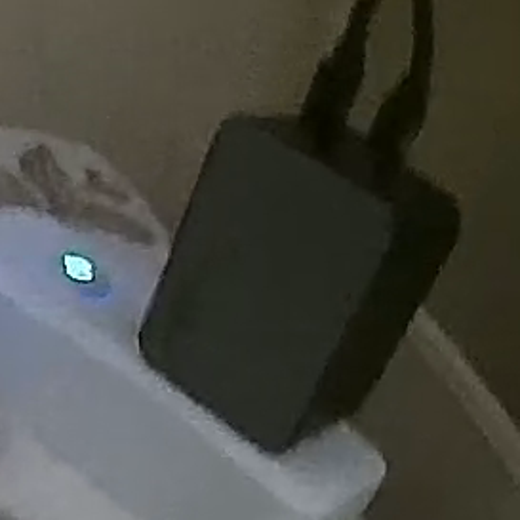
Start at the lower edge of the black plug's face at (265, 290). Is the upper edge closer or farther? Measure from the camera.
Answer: Closer
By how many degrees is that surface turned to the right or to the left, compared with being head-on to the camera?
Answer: Left by 27°
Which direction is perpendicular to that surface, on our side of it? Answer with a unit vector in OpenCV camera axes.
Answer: (-0.45, 0.16, -0.88)
